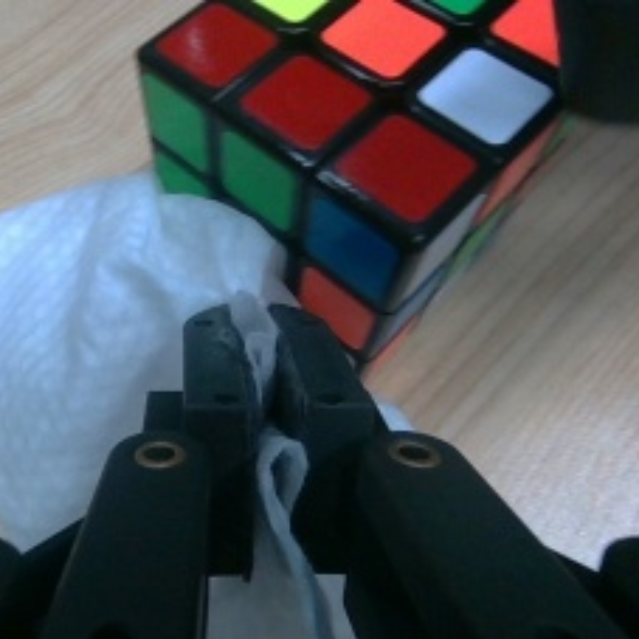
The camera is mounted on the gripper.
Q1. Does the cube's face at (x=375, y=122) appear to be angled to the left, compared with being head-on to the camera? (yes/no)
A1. no

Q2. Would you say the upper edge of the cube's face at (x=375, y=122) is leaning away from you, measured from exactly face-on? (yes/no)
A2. yes

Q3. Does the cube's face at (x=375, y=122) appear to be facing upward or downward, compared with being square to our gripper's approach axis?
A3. upward

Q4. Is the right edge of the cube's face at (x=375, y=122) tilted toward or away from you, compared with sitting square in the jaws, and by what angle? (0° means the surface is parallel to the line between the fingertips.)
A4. toward me by 4°

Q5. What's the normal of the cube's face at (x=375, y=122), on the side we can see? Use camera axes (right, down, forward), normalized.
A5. [0.11, -0.43, -0.90]

